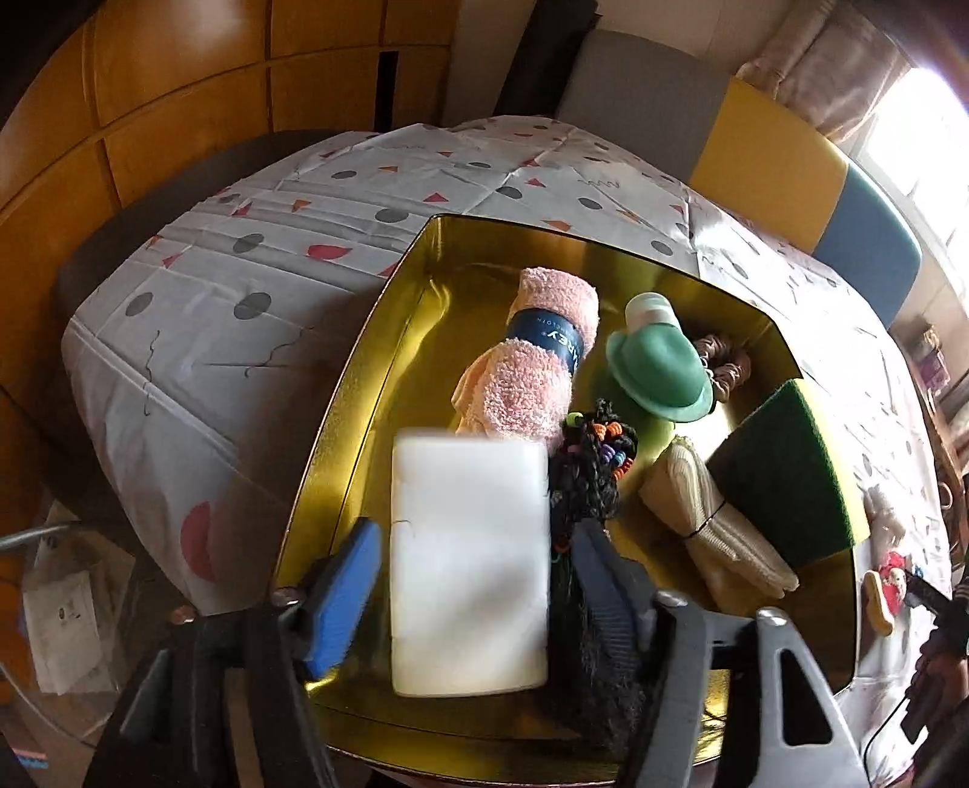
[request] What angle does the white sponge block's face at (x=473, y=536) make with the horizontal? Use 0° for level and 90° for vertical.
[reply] 9 deg
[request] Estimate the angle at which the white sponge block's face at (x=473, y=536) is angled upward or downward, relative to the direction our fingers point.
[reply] upward by 40 deg
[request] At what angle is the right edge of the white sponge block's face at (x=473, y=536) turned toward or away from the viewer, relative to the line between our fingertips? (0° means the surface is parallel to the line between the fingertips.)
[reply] away from the viewer by 1 deg
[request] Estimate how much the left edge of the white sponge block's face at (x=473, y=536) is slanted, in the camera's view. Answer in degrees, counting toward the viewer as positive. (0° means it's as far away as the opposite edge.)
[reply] 1
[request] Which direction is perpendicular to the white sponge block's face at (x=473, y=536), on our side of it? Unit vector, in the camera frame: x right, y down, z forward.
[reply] x=0.05, y=-0.49, z=-0.87
